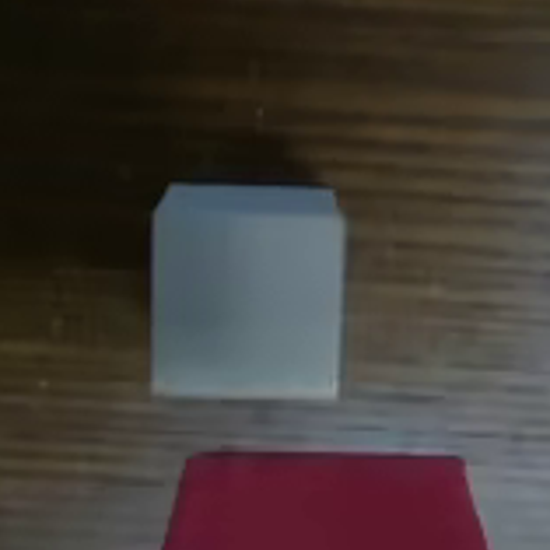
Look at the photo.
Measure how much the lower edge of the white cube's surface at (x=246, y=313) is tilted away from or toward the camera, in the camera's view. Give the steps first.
Normal (right, down, forward): [-0.04, 0.22, -0.98]
Result: Away from the camera by 15 degrees.
